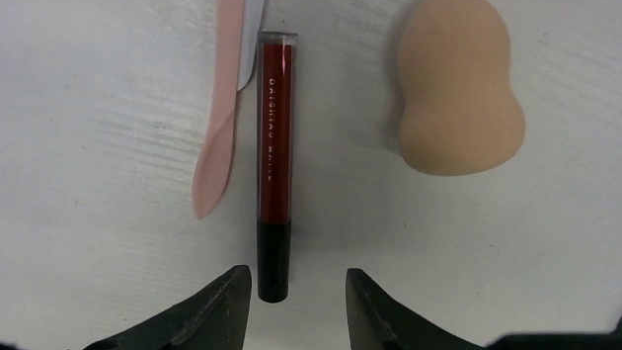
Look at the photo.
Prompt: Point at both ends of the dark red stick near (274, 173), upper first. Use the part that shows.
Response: (277, 32) and (273, 303)

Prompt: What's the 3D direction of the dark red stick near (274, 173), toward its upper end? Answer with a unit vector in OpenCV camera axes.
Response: [0.05, -0.95, -0.30]

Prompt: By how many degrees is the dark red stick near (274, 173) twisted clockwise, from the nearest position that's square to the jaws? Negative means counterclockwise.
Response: 3

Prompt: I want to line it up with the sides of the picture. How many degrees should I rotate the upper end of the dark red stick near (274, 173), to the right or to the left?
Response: turn it to the left by 1°

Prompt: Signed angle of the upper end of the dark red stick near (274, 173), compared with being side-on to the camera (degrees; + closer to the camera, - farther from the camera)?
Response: 20

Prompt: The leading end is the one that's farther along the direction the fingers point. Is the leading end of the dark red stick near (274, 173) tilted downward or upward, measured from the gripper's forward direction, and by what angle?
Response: upward by 65°

